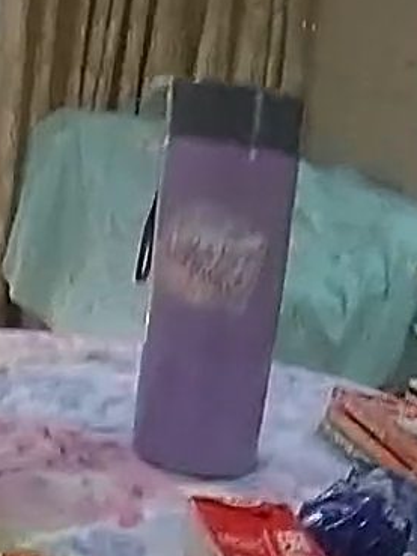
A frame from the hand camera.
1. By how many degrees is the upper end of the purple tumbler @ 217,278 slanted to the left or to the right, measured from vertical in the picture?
Right by 7 degrees.
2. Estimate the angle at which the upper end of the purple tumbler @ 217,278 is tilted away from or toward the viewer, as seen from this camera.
Toward by 5 degrees.
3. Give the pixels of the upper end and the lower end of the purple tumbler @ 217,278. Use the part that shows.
239,83 and 188,477
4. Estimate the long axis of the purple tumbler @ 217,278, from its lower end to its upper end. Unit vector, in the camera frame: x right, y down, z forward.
(0.15, -0.99, -0.08)
